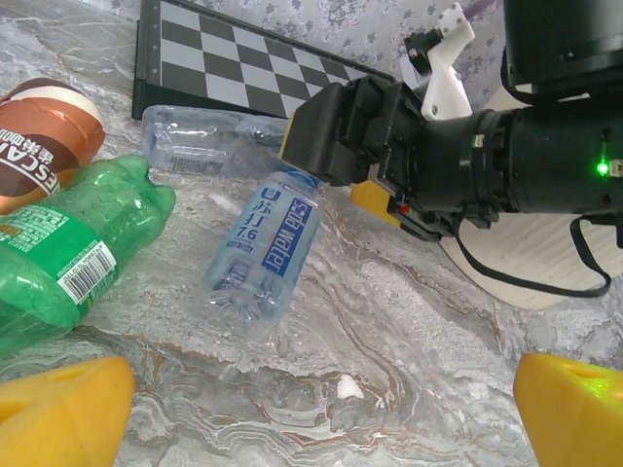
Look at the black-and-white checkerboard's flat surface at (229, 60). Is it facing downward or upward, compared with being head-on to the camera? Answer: Up.
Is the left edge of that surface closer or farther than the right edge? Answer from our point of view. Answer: Closer.
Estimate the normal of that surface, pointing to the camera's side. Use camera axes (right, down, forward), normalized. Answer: (0.43, -0.59, -0.68)
